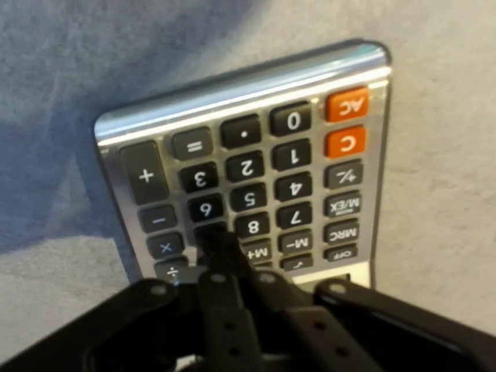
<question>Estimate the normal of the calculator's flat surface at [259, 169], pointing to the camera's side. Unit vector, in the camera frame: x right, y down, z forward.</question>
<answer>[0.27, 0.52, -0.81]</answer>
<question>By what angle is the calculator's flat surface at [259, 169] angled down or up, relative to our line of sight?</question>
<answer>31 degrees down</answer>
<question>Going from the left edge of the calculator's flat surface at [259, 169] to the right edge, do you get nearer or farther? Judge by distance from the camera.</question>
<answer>farther</answer>
